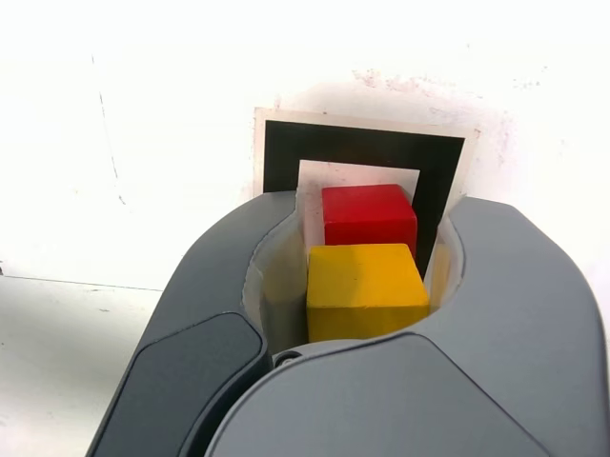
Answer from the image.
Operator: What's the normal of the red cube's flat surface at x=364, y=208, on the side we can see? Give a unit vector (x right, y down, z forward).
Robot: x=-0.06, y=-0.87, z=-0.50
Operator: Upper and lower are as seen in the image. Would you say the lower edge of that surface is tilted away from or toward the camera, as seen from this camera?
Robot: Toward.
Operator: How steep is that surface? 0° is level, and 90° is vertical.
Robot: 88 deg.
